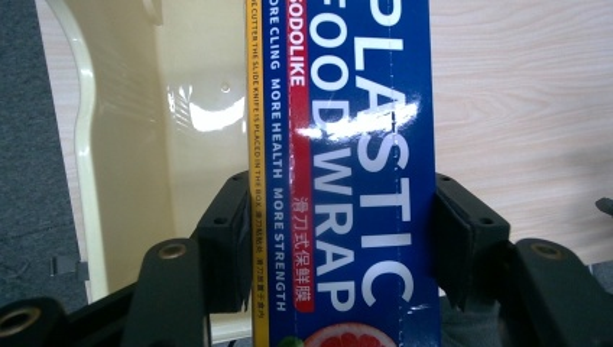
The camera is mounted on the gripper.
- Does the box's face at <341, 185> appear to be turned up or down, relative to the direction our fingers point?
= up
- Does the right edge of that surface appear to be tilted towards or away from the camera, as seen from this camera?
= away
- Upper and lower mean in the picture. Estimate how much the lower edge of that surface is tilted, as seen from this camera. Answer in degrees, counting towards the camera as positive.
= 1
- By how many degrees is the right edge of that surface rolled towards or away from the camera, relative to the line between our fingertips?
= away by 5 deg
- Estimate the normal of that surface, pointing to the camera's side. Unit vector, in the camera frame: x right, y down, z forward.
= (0.09, -0.06, -0.99)
